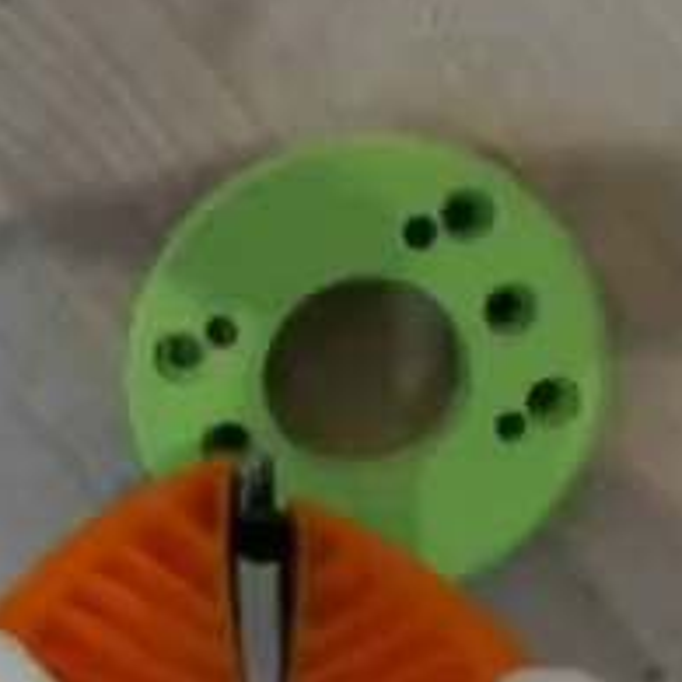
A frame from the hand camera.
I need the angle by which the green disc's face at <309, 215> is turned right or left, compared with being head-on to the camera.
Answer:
right by 1 degree
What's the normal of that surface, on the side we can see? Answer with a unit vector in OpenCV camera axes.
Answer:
(0.05, 0.09, -1.00)
